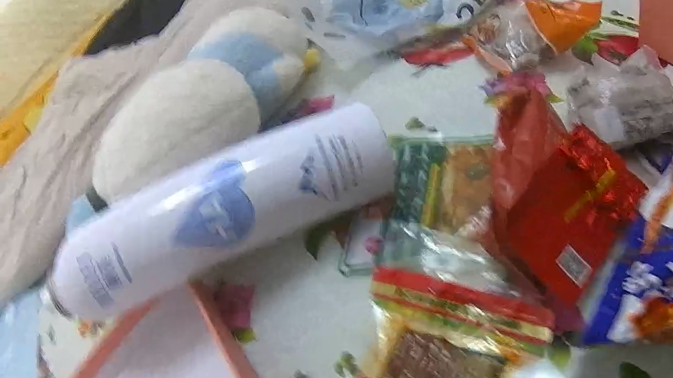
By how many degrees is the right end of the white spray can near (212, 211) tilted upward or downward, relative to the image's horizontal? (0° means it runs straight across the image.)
26° up
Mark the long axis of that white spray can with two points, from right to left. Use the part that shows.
(387, 141) and (52, 303)
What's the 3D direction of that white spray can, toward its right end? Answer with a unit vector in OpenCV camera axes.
[0.92, -0.35, 0.15]
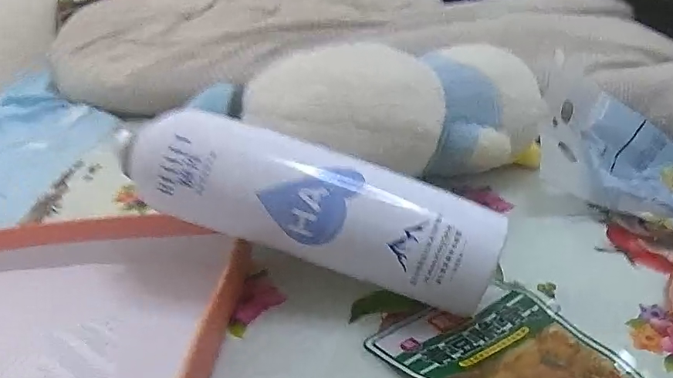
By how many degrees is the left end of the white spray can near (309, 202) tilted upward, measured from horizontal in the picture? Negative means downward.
19
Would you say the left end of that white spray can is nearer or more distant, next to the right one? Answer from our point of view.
more distant
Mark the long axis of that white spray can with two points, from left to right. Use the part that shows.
(126, 145) and (494, 273)
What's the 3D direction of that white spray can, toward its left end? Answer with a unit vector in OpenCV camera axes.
[-0.91, -0.36, 0.19]
